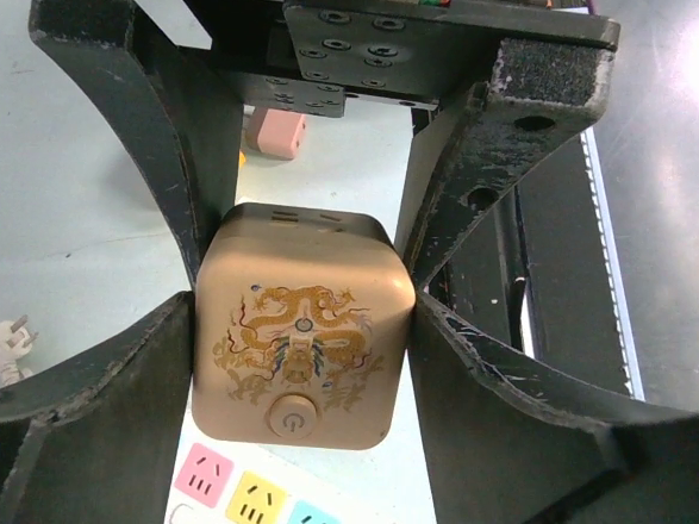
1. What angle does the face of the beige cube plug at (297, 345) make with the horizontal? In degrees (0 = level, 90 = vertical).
36 degrees
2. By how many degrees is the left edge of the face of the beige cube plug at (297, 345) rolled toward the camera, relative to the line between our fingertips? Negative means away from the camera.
1
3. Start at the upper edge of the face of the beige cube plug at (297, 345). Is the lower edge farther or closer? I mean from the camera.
farther
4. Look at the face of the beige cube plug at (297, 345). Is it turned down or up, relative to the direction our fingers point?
up
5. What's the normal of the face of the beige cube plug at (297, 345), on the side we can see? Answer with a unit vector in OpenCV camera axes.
[0.10, 0.36, -0.93]
